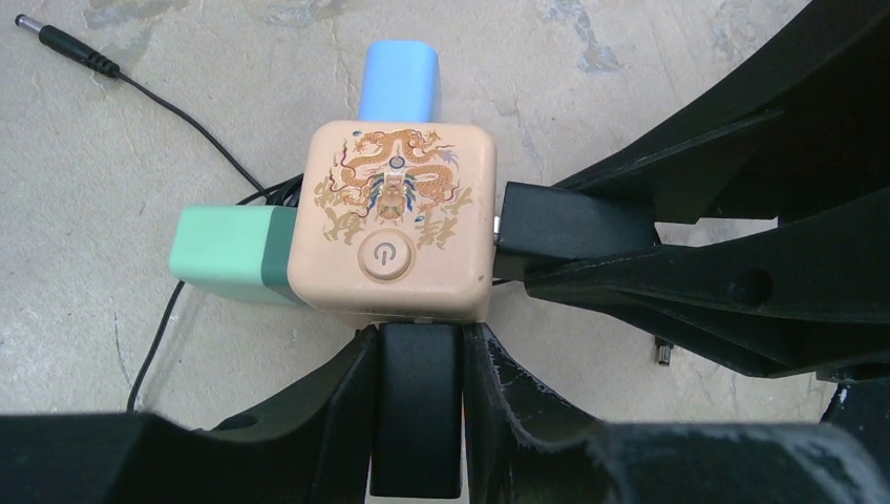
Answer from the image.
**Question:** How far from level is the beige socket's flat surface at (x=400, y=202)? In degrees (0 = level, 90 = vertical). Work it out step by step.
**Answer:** Normal (right, down, forward): (-0.06, -0.29, -0.96)
Up: (0.30, -0.23, -0.93)
Result: 21°

